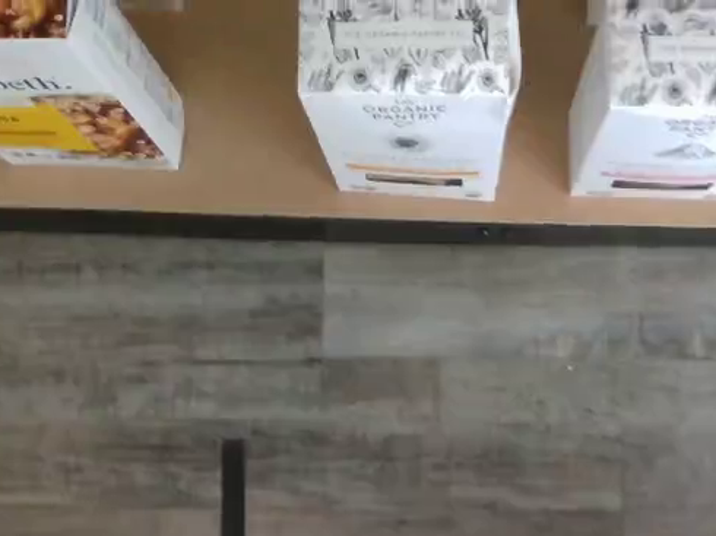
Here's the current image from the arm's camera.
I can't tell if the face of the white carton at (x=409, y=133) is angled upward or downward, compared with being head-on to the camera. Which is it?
Downward
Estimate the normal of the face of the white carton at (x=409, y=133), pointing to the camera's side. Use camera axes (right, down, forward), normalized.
x=-0.05, y=0.97, z=-0.24
